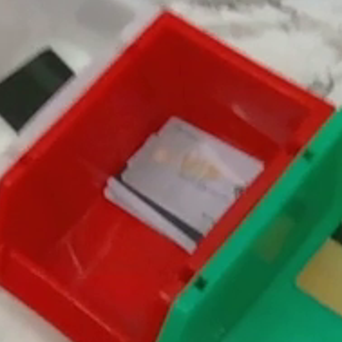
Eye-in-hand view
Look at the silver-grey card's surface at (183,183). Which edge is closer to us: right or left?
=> right
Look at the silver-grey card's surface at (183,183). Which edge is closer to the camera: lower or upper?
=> lower
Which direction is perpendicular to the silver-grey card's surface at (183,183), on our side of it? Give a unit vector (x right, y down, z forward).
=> (-0.14, -0.51, -0.85)
